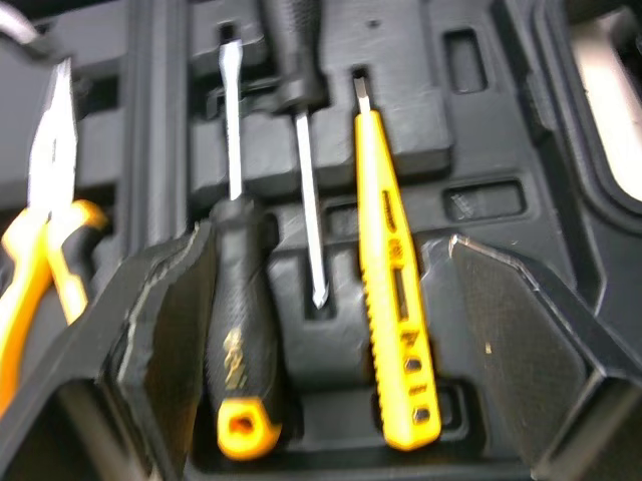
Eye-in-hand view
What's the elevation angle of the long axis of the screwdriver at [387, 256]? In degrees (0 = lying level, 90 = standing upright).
3 deg.
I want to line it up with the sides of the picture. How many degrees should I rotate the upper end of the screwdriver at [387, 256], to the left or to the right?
Turn it to the right by 8 deg.
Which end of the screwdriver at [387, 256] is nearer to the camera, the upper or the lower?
The lower end.
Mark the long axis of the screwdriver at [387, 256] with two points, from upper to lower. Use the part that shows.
[360, 72] and [414, 449]
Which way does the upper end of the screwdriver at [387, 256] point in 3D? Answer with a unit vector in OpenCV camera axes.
x=-0.10, y=-0.96, z=0.24
